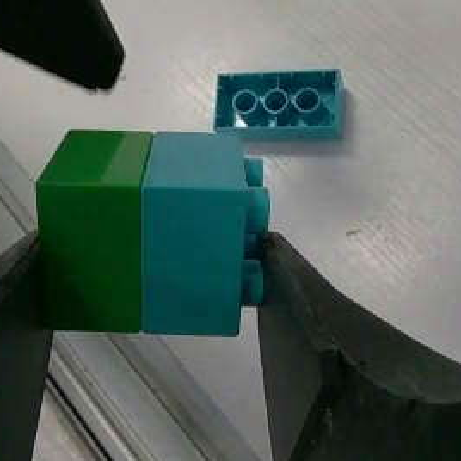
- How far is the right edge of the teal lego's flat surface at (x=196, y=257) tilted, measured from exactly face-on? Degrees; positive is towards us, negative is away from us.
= 4
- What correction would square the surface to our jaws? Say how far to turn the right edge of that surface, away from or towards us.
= Turn it away from us by 4 degrees.
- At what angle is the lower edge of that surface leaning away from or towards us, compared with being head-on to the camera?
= Away from us by 25 degrees.
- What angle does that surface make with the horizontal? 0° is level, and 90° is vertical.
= 36 degrees.
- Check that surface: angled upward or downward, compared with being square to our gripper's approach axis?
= Upward.
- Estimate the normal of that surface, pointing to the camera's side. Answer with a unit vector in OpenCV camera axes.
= [-0.01, 0.39, -0.92]
